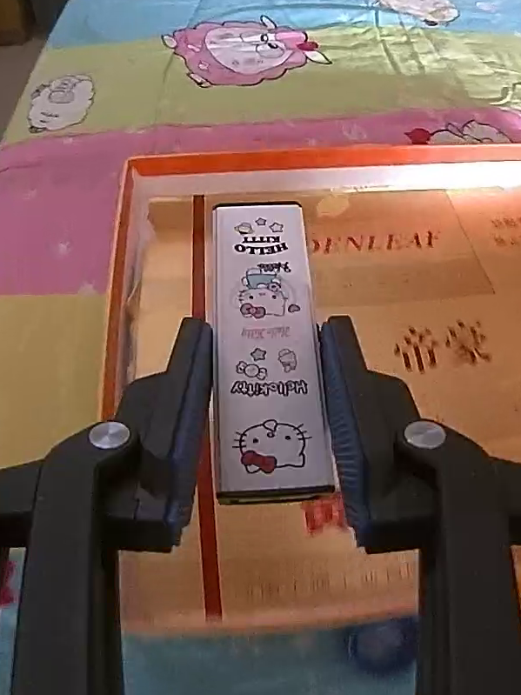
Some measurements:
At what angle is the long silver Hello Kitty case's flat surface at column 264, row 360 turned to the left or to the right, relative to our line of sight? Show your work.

Normal (right, down, forward): (0.06, -0.36, -0.93)
Result: 4 degrees right.

